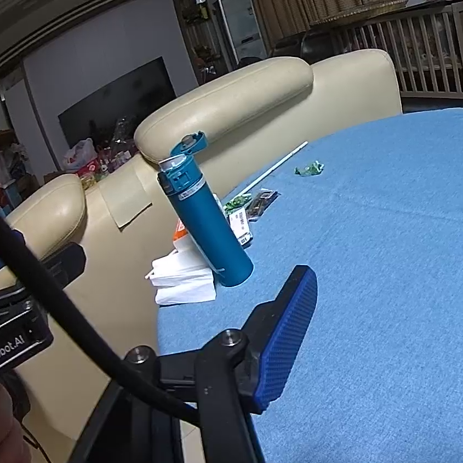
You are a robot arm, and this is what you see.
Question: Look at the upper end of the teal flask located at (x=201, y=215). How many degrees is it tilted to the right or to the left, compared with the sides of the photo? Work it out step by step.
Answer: Ends: upper (x=167, y=144); lower (x=242, y=282)
Result: to the left by 29 degrees

